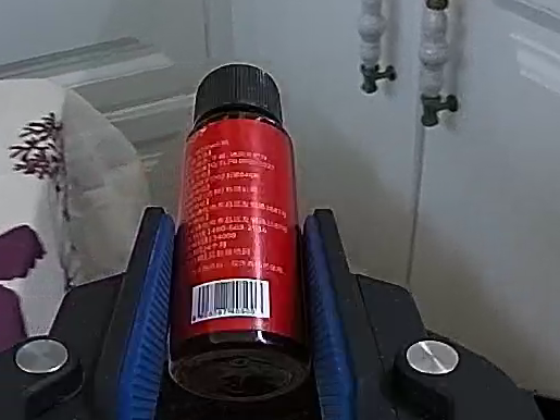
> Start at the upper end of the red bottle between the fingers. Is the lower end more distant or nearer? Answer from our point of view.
Nearer.
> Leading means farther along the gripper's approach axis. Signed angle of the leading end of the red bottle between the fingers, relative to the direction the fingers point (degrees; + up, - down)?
27
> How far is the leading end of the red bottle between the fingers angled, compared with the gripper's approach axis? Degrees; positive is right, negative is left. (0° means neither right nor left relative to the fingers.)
0
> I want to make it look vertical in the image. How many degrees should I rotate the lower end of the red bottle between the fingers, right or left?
0 deg.
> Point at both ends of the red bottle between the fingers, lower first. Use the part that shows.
x=242, y=400 and x=240, y=64
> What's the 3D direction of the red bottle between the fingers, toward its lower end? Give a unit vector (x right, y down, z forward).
(0.04, 0.82, -0.58)
